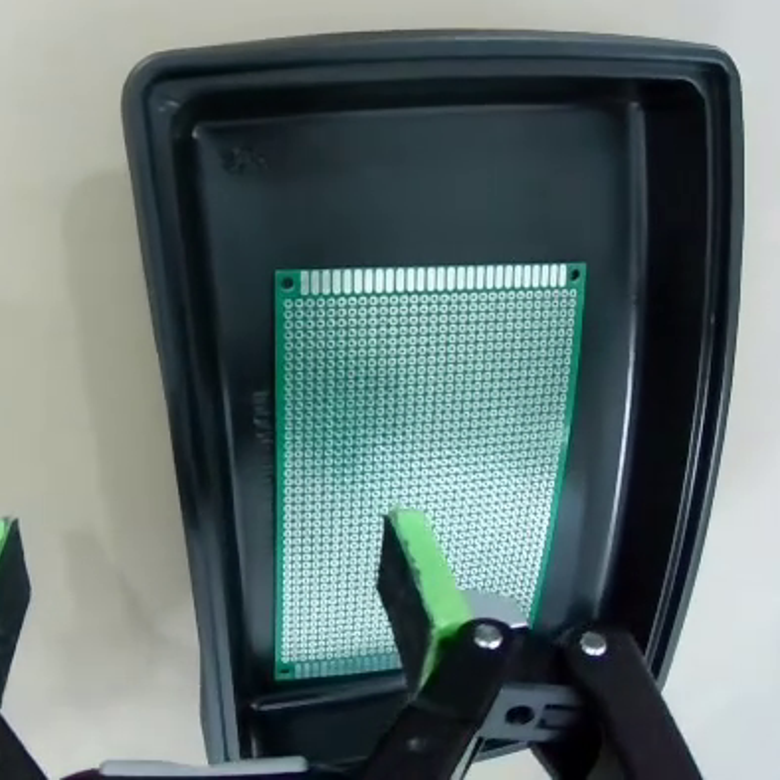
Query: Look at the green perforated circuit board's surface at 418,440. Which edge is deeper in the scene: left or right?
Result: Right.
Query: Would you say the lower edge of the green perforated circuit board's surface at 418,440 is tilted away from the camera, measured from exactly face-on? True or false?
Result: True.
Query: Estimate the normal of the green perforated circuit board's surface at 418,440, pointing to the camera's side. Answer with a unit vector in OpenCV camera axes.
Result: x=0.27, y=0.35, z=-0.90
